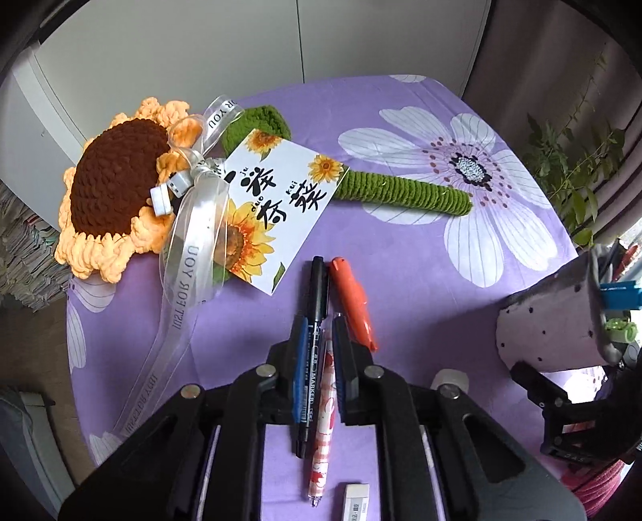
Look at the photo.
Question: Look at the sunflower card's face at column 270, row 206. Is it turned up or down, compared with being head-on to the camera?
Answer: Up.

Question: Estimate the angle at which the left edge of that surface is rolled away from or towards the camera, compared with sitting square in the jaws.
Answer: 2° towards.

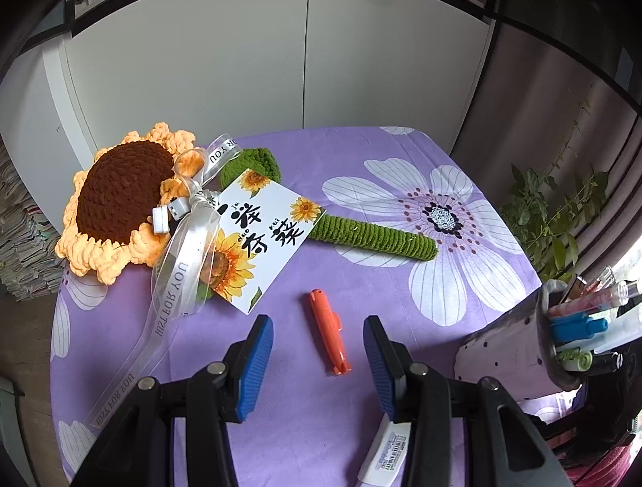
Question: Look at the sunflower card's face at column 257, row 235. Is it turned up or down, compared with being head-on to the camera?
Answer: Up.

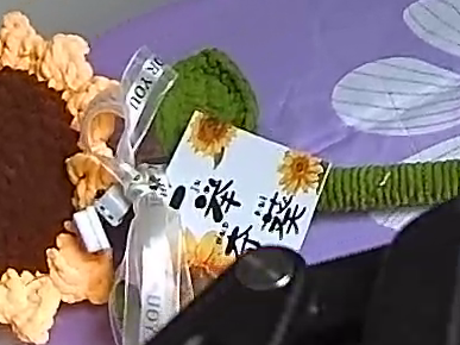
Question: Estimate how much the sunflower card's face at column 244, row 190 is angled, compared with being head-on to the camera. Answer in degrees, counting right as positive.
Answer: -20

